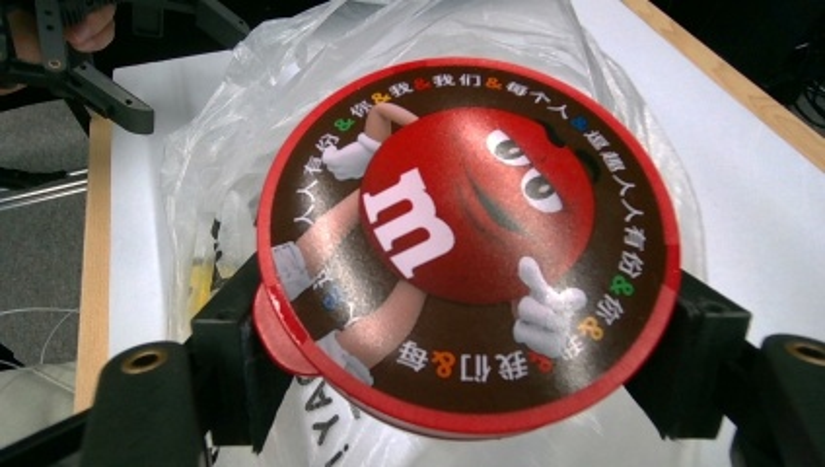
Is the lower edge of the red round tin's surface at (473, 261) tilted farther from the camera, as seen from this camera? No.
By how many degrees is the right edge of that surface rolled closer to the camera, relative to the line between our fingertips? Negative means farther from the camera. -1
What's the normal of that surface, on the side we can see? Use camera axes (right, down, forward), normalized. [0.02, -0.41, -0.91]
